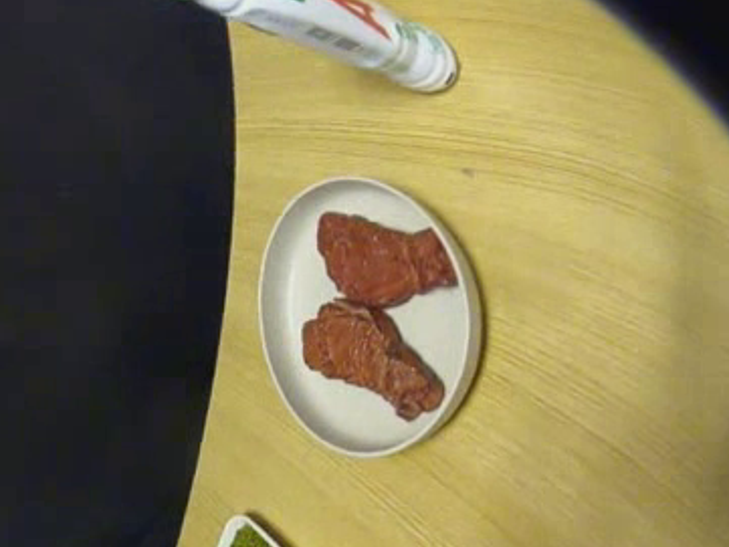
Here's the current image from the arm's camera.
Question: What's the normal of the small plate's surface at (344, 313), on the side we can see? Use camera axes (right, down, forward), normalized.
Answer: [-0.72, -0.05, -0.69]

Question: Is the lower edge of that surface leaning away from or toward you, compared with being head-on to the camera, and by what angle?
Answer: 1 degree toward

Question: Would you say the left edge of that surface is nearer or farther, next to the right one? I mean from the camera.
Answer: farther

